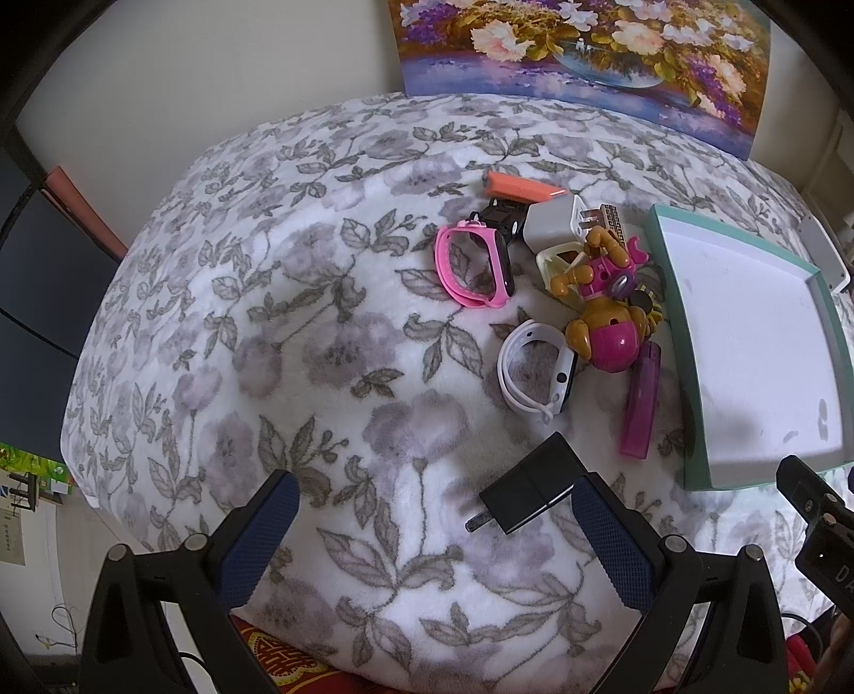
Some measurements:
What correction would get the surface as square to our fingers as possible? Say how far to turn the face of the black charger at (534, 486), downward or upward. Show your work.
Normal (right, down, forward): x=-0.24, y=-0.40, z=-0.88
Fingers: x=0.01, y=-0.18, z=0.98
Result: turn it down by 35°
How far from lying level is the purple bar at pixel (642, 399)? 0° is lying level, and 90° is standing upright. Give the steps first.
Ends: lower (631, 457); upper (650, 341)
Axis, upper to lower (right, down, forward): x=-0.36, y=0.88, z=-0.32
Up: x=-0.16, y=-0.42, z=-0.90
Result: 1°
